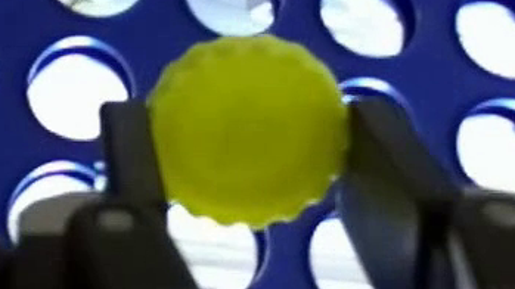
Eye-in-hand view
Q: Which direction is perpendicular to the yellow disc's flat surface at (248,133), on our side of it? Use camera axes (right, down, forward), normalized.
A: (0.19, 0.00, -0.98)
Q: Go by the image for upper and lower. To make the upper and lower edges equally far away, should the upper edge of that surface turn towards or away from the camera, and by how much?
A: Turn it towards the camera by 1 degree
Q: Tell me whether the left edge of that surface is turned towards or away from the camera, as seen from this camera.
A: Towards
